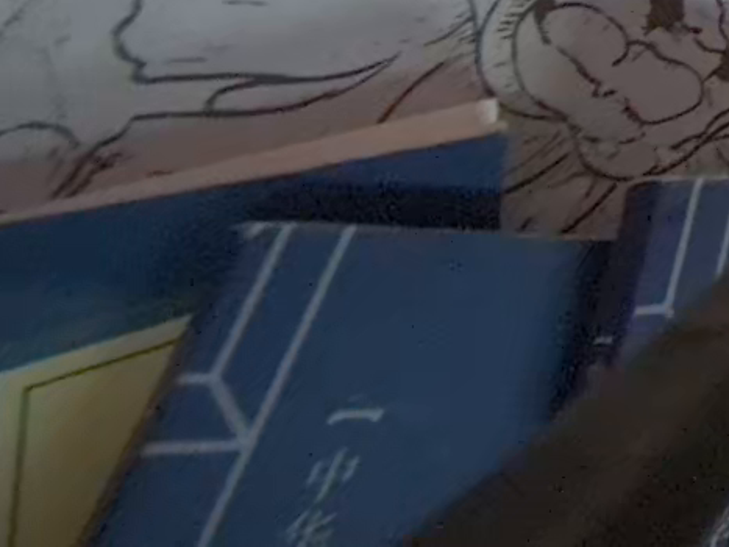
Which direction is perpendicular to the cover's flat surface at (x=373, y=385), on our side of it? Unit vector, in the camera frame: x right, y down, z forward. x=0.10, y=0.04, z=-0.99
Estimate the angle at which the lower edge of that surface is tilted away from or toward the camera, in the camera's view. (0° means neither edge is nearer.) away by 6°
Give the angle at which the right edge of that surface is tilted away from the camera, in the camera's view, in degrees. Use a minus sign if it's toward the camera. 7
